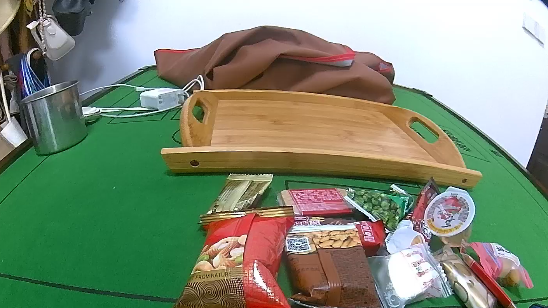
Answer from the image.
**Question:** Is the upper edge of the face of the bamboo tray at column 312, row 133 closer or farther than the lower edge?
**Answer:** Farther.

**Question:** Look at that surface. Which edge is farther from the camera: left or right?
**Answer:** Right.

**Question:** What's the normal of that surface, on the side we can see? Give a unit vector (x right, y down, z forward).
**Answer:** [0.08, -0.90, -0.42]

